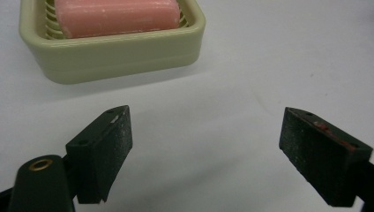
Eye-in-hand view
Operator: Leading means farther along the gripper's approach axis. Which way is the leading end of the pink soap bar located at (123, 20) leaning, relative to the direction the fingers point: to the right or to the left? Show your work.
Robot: Ends: right (179, 17); left (58, 24)
Axis, left to right (right, down, forward): (0.93, -0.19, 0.31)
Fingers: (0.00, -0.30, 0.95)
Result: Right.
